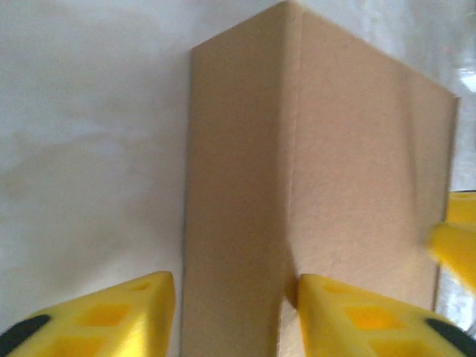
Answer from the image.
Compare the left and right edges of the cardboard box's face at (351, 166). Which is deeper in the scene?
Right
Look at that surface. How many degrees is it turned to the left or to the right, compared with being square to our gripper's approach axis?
Right by 41°
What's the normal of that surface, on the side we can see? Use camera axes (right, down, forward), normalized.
[0.64, 0.09, -0.77]
